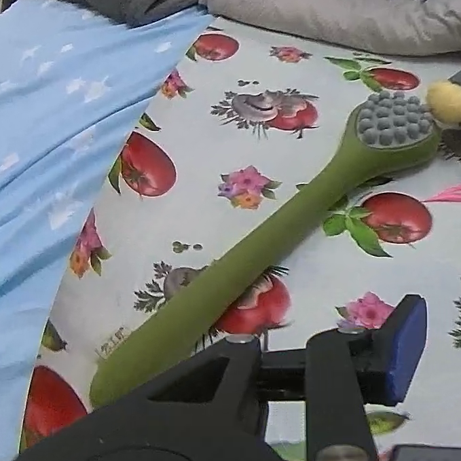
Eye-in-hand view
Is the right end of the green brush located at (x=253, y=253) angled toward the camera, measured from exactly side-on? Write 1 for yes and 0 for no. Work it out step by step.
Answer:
Ends: right (x=424, y=105); left (x=97, y=409)
Axis, left to right (right, down, forward): x=0.68, y=-0.55, z=0.48
Result: 0
